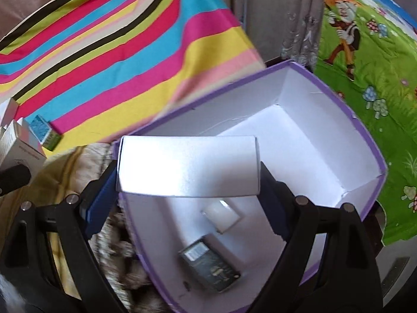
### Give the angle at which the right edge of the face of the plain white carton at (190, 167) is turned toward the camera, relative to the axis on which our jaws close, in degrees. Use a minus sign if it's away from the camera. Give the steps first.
Normal (right, down, forward): (0.02, -0.22, -0.98)
Line between the fingertips: (0.99, -0.01, 0.12)
Result: 5

